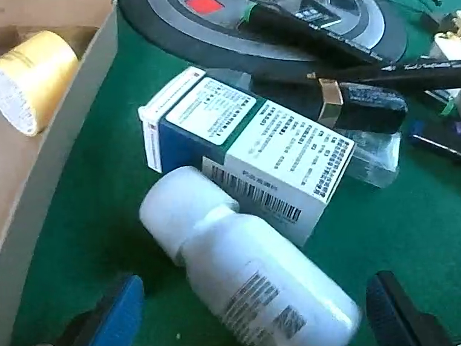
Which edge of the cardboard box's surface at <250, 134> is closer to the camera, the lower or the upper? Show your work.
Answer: Normal (right, down, forward): x=0.09, y=-0.56, z=-0.83
Result: the lower edge
